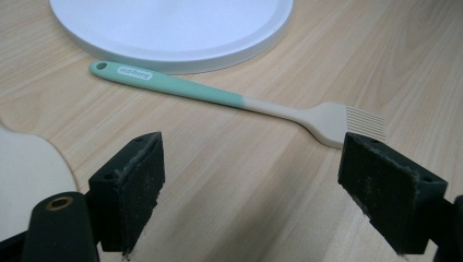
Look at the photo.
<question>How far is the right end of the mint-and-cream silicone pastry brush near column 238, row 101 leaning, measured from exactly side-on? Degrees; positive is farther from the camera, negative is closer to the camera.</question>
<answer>-4</answer>
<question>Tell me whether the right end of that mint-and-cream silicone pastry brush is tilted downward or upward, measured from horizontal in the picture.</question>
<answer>down</answer>
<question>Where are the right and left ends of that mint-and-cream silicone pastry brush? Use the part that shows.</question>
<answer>column 385, row 136 and column 90, row 66</answer>
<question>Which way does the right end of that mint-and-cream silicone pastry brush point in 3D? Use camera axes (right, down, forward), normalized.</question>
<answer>x=0.97, y=0.24, z=-0.05</answer>
